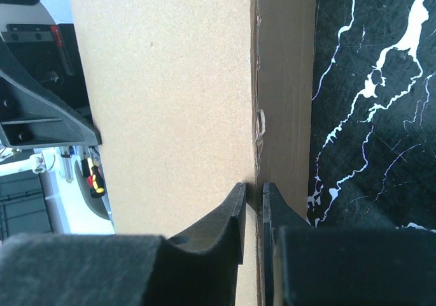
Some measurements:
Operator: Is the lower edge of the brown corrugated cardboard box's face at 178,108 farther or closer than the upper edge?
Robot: Farther
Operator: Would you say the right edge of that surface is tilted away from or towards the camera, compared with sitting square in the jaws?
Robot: Towards
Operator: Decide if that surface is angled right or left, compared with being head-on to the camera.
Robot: Left
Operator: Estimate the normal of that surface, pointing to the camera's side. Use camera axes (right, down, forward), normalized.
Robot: (-0.75, 0.18, -0.63)
